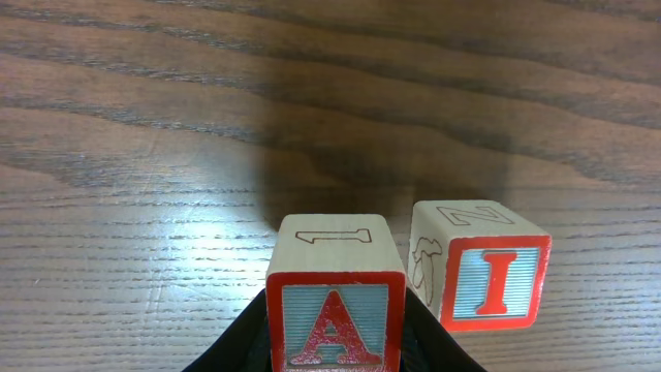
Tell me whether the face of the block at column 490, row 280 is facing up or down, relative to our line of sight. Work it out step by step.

Normal (right, down, forward): [0.07, 0.26, -0.96]
Result: Down.

